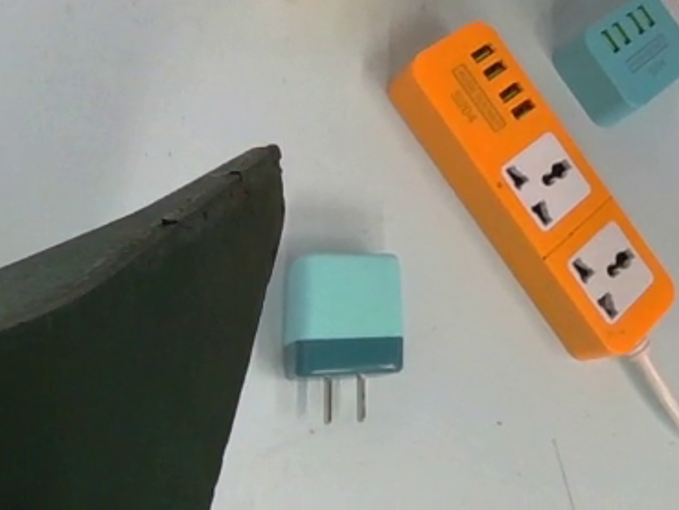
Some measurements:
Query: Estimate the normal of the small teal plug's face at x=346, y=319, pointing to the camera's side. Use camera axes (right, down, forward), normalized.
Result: x=0.21, y=-0.21, z=-0.96
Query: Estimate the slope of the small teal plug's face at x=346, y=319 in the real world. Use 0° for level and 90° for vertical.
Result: 4 degrees.
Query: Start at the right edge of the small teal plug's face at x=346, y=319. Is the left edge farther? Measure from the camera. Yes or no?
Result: No.
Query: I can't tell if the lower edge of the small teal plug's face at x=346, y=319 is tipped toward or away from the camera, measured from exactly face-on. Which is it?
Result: Toward.
